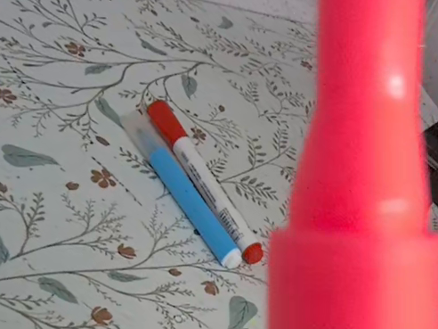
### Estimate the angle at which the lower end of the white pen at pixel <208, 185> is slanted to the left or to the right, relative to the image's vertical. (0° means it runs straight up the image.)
Right by 34 deg

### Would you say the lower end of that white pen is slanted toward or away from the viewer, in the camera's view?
Toward

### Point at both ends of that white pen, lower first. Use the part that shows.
<259, 261> and <152, 102>

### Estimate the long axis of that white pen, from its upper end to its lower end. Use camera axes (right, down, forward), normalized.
[0.48, 0.65, -0.59]

